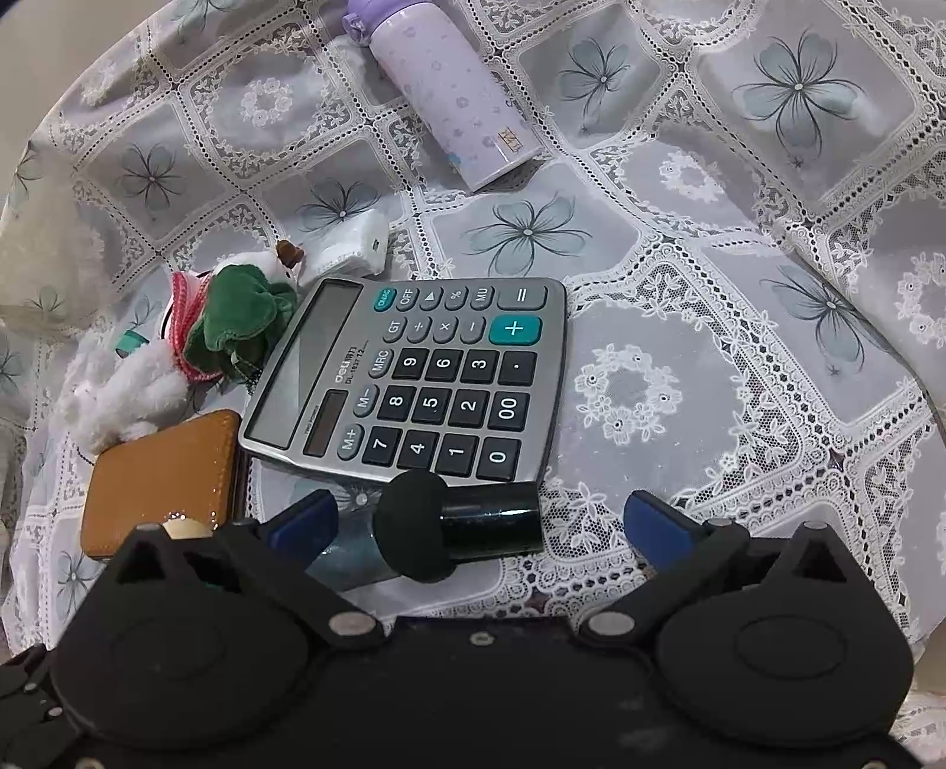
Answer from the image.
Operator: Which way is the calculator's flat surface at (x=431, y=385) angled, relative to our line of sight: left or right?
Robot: left
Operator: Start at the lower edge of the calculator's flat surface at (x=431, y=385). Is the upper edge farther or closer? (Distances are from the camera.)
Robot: farther
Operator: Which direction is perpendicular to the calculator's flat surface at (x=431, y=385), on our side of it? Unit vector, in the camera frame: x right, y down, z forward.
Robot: (-0.23, -0.56, -0.80)
